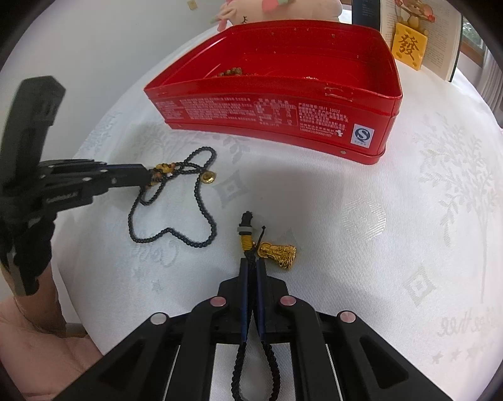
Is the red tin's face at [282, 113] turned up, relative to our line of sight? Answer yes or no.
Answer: no
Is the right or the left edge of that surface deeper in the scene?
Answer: the left edge
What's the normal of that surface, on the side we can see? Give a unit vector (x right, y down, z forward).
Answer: x=-0.42, y=0.84, z=-0.34
